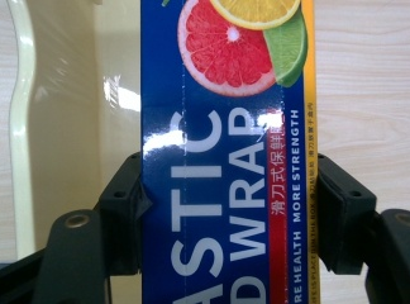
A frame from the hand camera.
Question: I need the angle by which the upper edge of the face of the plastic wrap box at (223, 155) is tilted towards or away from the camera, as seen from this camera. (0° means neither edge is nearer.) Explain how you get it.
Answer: Normal (right, down, forward): x=0.06, y=-0.04, z=-1.00
Result: Away from the camera by 2°

